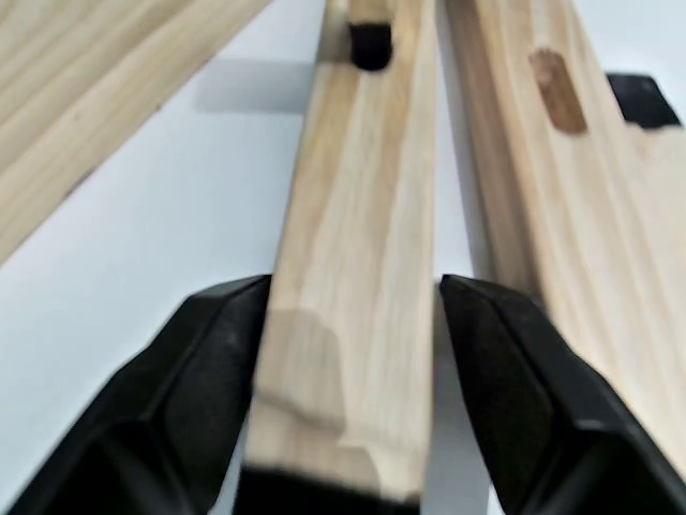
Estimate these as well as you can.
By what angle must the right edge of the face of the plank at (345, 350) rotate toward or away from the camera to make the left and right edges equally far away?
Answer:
Turn it away from the camera by 2°.
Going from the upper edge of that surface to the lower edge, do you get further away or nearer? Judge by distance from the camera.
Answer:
Nearer.
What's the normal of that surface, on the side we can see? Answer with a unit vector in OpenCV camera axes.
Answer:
x=-0.05, y=-0.43, z=-0.90
